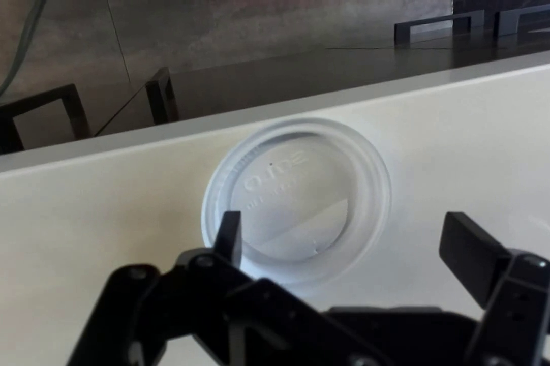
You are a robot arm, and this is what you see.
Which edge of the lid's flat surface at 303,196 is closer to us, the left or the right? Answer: Left
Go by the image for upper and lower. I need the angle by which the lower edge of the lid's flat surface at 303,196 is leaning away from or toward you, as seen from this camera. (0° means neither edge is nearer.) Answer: Away by 23°
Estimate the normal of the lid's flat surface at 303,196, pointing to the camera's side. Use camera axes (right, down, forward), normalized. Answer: (0.24, 0.33, -0.91)
